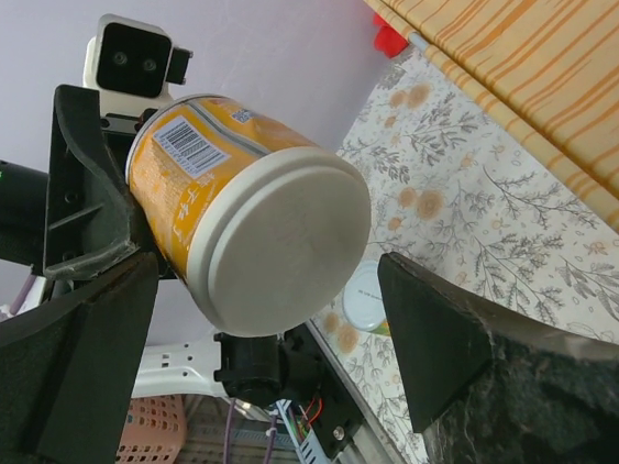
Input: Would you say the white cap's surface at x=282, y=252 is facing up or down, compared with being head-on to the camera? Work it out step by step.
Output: Normal (right, down, forward): x=0.57, y=0.52, z=-0.63
Result: Down
